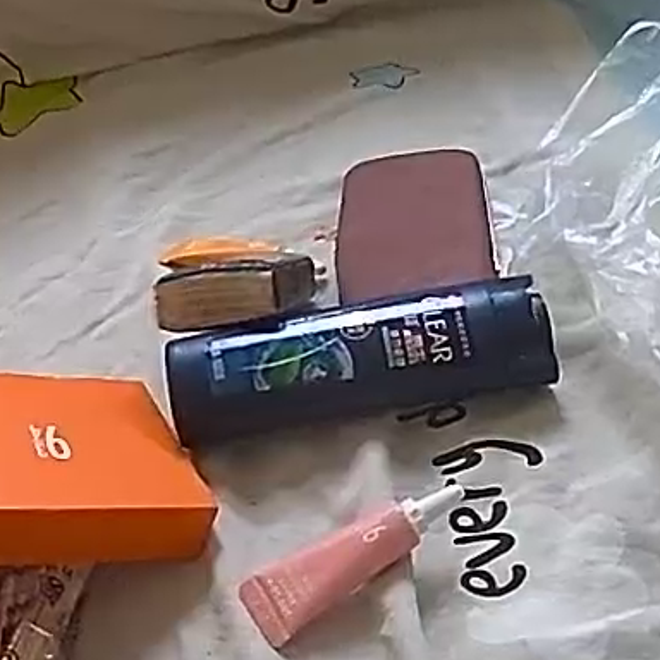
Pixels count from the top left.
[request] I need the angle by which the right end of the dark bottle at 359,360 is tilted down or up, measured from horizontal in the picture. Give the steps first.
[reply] Ends: right 551,325; left 169,400
Result: 11° up
